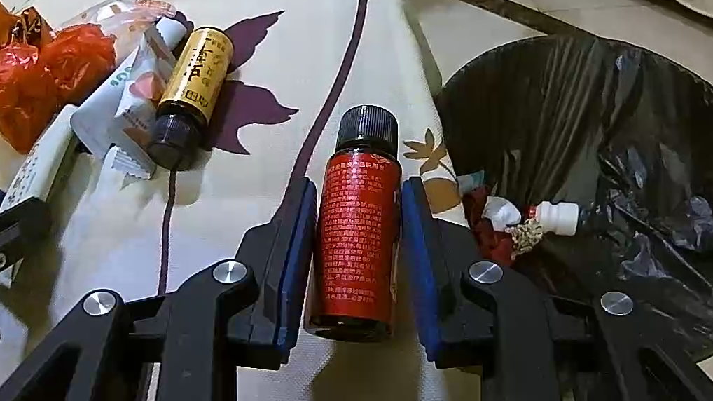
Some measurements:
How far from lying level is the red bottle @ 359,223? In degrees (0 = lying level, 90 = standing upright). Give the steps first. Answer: Ends: lower 346,340; upper 371,105
Axis, upper to lower (right, down, forward): x=-0.10, y=0.89, z=-0.45
Up: x=-0.09, y=-0.51, z=-0.86
Result: 4°
